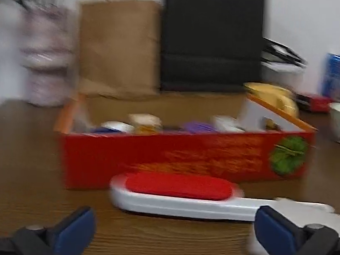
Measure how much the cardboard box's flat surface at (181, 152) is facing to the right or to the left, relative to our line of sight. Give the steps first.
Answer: Normal (right, down, forward): (0.19, 0.35, -0.92)
Result: to the right by 14 degrees
